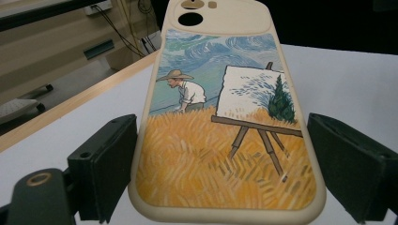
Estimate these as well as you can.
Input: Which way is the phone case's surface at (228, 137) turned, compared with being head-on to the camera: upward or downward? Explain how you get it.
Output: Normal (right, down, forward): x=-0.04, y=-0.54, z=-0.84
Result: up
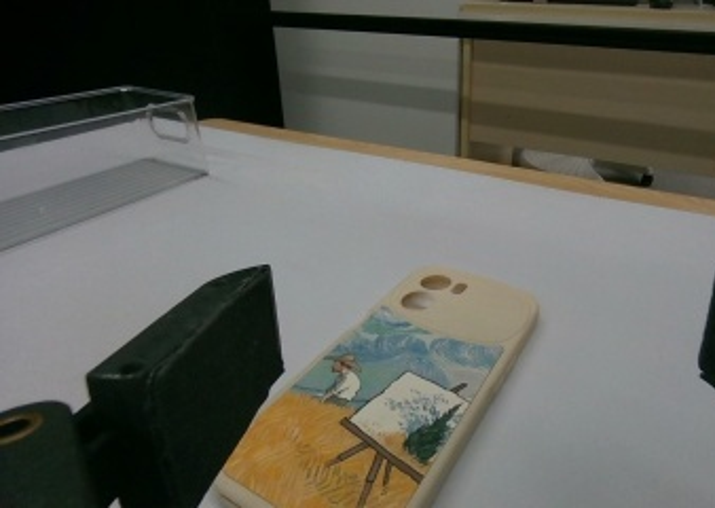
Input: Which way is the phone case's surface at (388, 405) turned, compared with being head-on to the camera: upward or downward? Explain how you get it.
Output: Normal (right, down, forward): x=-0.07, y=-0.87, z=-0.49
Result: up
